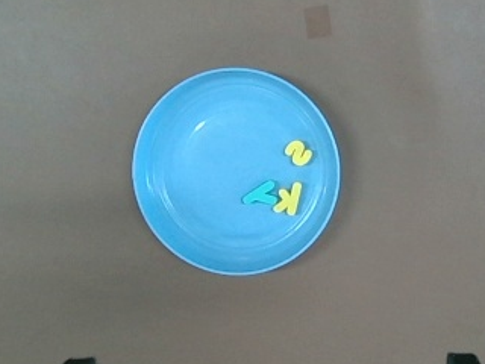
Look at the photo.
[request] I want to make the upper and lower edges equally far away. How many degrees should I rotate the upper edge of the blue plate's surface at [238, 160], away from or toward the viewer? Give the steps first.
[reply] Normal (right, down, forward): x=-0.17, y=0.13, z=-0.98
Result: turn it away from the viewer by 5°
